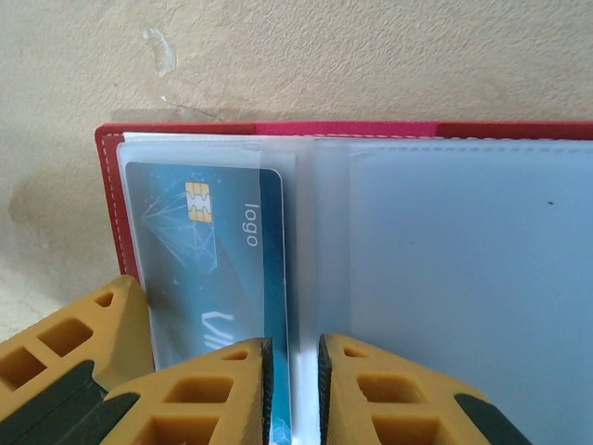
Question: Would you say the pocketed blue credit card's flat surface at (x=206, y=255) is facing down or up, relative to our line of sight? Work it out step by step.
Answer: Normal (right, down, forward): x=-0.43, y=0.29, z=-0.86
Result: down

